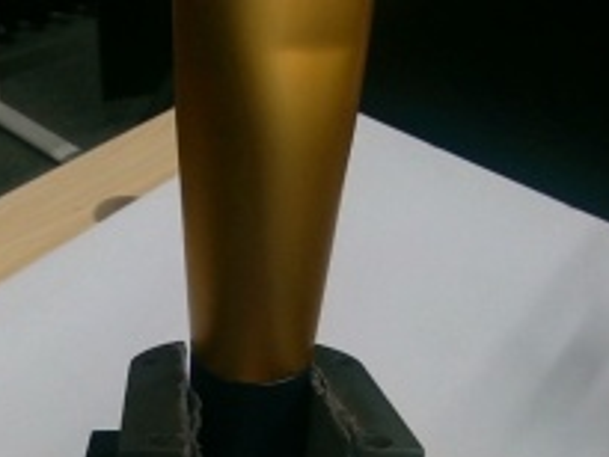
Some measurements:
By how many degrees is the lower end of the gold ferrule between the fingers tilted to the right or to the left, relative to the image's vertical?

4 degrees left

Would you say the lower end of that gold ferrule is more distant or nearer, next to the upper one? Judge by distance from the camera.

more distant

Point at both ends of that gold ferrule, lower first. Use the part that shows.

(248, 381) and (272, 0)

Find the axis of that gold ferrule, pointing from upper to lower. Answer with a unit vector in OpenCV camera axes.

x=-0.08, y=0.91, z=0.40

